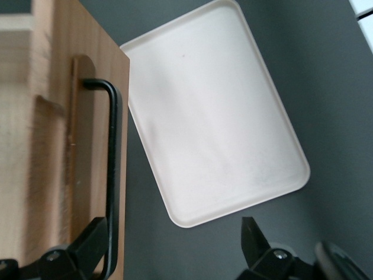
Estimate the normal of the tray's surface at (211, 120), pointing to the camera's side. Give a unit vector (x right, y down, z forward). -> (-0.15, -0.04, -0.99)
